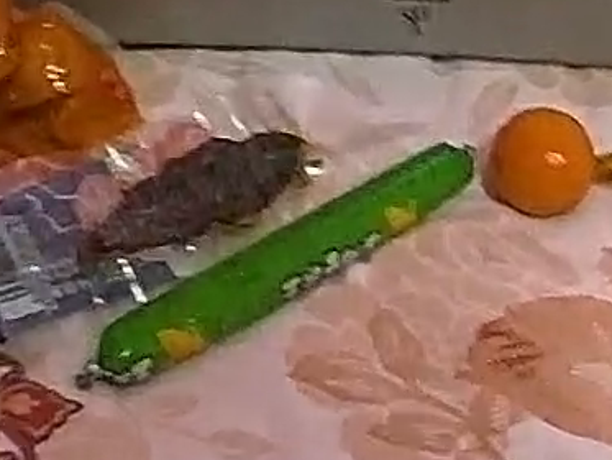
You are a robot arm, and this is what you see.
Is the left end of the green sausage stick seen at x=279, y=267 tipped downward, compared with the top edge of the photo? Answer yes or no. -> Yes.
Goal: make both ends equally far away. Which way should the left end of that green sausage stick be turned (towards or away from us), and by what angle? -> Turn it away from us by 30°.
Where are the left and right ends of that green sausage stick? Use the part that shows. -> x=83, y=383 and x=472, y=151
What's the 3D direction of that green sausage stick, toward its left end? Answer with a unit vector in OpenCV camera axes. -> x=-0.74, y=0.43, z=-0.52
